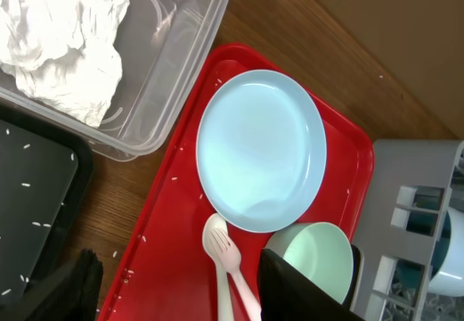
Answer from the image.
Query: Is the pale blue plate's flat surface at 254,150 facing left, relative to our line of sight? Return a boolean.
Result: False
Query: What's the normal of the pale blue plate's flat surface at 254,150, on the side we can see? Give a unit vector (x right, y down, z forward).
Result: (0.54, 0.02, -0.84)
